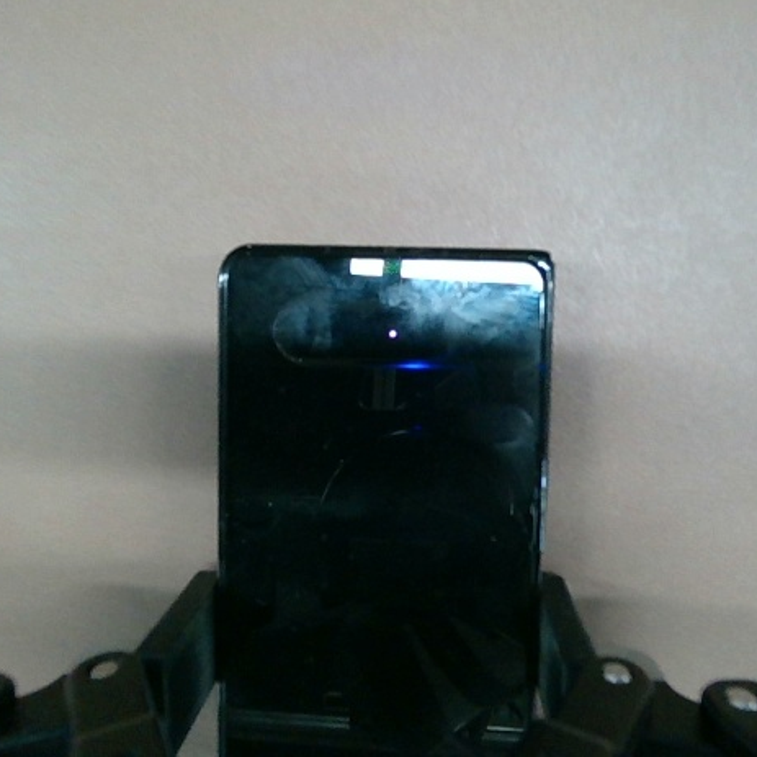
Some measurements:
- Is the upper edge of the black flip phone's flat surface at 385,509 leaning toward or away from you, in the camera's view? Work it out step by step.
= Normal (right, down, forward): (-0.12, 0.09, -0.99)
Result: toward me
